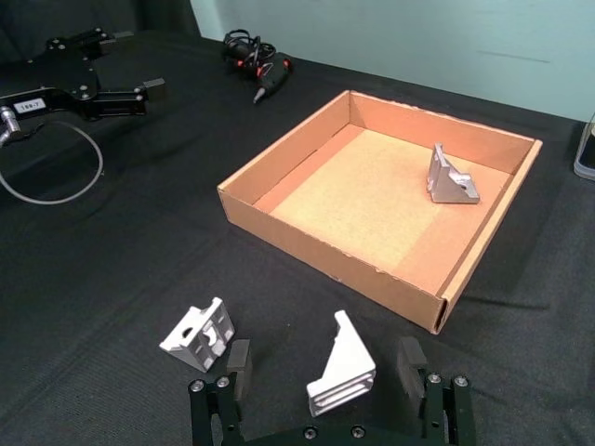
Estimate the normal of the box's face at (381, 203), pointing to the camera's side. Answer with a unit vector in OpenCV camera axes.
[-0.08, -0.70, -0.71]
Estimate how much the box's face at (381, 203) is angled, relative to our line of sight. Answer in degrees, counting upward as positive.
48
